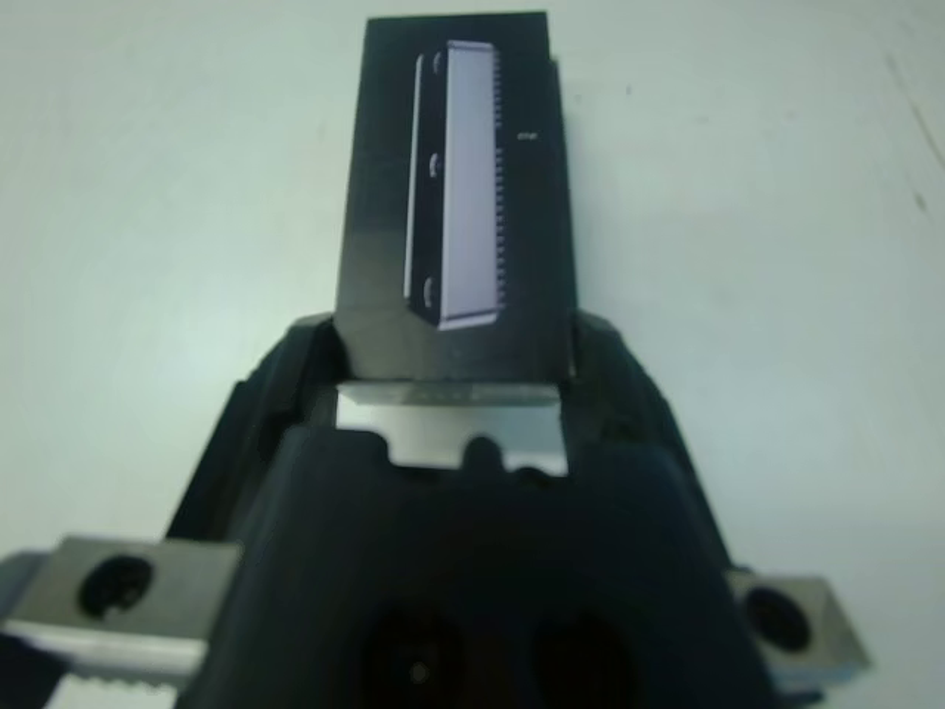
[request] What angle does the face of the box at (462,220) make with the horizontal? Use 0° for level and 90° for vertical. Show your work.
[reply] Normal (right, down, forward): [-0.02, -0.28, -0.96]
Up: [0.01, -0.27, -0.96]
Result: 2 degrees
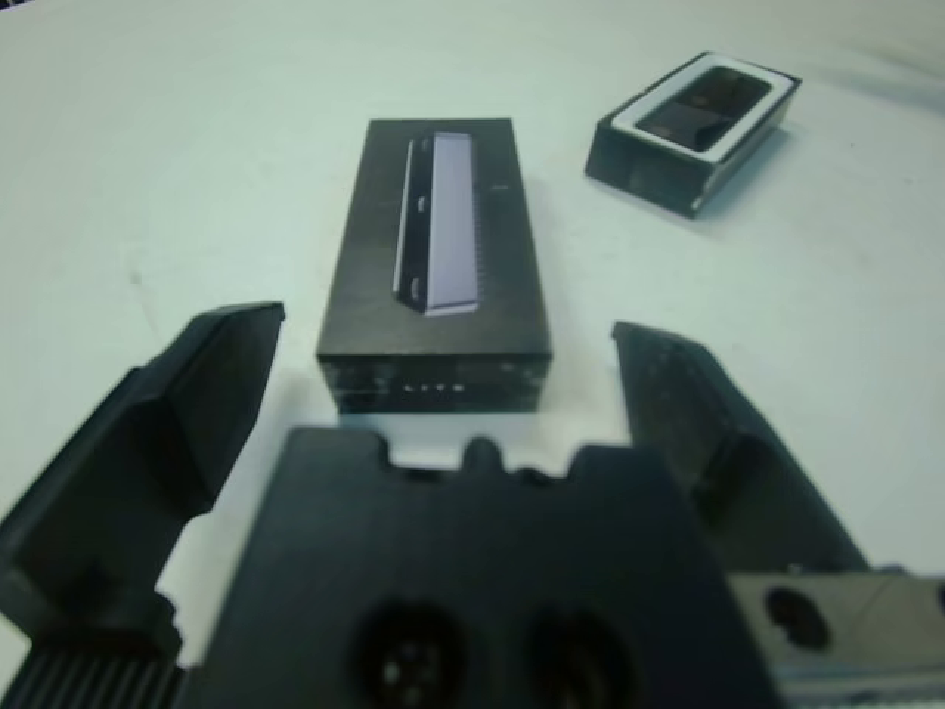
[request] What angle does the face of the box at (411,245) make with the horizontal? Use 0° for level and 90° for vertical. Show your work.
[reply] Normal (right, down, forward): [0.02, -0.59, -0.80]
Up: [0.03, -0.60, -0.80]
Result: 1 degree
